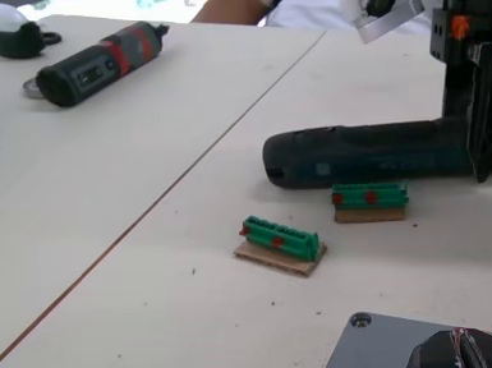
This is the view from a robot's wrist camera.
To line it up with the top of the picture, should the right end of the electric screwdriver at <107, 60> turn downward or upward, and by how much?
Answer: Turn it downward by 30°
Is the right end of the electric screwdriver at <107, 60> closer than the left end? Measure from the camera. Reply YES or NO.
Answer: NO
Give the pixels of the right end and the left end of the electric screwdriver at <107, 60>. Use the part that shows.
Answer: <167, 25> and <44, 97>
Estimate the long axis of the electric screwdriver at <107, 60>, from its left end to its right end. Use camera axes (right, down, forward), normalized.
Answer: (0.41, -0.52, 0.75)
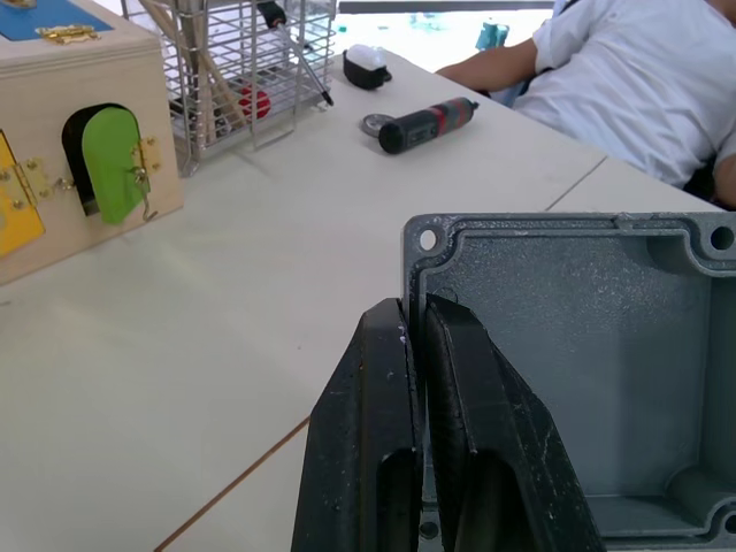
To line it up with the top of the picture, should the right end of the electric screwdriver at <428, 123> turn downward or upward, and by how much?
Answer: Turn it downward by 22°
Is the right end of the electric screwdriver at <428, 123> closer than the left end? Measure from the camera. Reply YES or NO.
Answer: NO
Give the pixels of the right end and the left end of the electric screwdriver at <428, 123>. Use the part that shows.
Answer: <478, 103> and <380, 143>
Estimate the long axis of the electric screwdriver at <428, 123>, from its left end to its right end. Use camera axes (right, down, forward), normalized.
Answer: (0.67, -0.45, 0.60)
